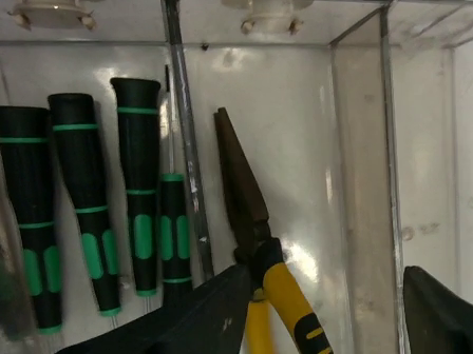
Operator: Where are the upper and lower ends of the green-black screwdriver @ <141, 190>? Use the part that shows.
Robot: <136, 78> and <147, 296>
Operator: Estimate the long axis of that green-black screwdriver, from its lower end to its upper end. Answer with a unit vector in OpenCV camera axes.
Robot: x=0.00, y=-1.00, z=-0.06
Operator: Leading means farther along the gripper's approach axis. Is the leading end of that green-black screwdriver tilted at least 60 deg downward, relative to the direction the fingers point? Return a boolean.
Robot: false
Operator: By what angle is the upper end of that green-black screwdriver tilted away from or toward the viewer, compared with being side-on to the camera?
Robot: toward by 6 deg
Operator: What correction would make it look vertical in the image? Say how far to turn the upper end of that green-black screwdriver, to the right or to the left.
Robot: turn it right by 3 deg
